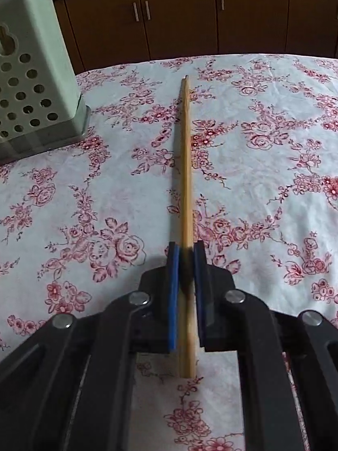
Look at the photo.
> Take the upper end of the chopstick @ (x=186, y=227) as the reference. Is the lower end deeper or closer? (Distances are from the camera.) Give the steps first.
Ends: lower (x=188, y=377); upper (x=185, y=75)
Axis, upper to lower (right, down, forward): [-0.03, 0.86, -0.51]
Result: closer
